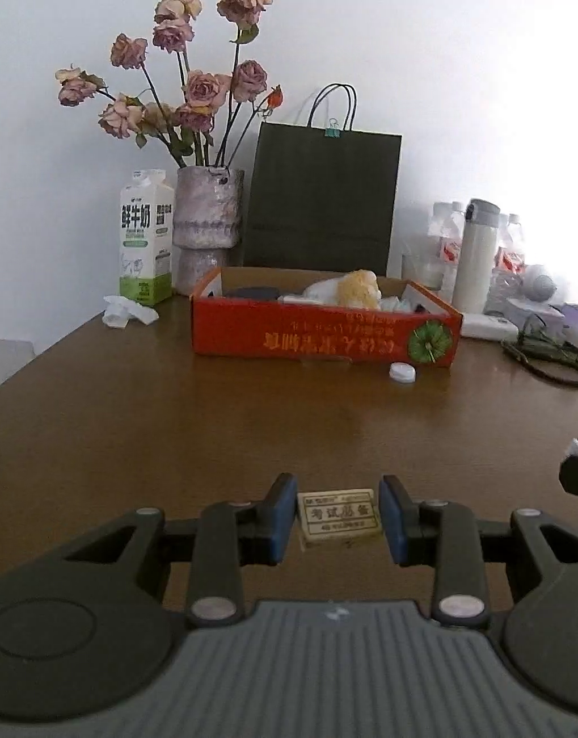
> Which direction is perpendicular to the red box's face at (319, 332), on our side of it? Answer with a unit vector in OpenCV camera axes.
[0.02, 0.43, -0.90]
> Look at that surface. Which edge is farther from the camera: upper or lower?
Lower
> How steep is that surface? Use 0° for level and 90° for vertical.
88°
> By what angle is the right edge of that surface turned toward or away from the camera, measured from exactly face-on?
Away by 5°
